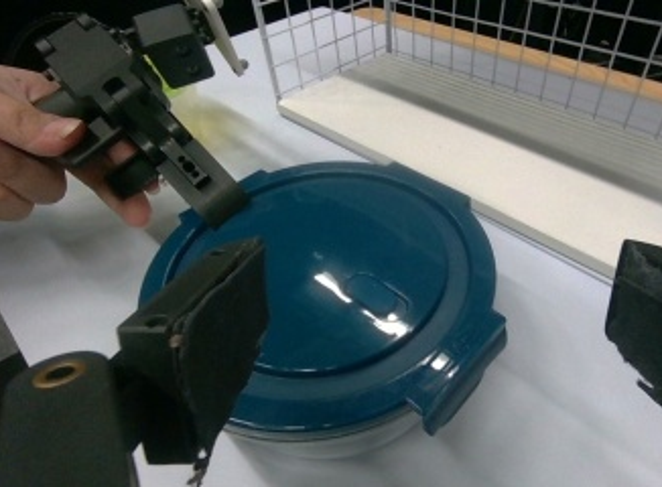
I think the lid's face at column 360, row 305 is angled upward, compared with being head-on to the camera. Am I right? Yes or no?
Yes
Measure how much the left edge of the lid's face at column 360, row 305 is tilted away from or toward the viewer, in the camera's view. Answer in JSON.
{"direction": "away", "degrees": 7}
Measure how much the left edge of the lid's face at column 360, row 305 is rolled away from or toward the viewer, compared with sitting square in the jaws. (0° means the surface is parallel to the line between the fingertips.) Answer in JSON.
{"direction": "away", "degrees": 3}
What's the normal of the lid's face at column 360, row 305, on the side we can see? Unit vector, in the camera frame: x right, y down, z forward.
x=-0.15, y=-0.69, z=-0.71
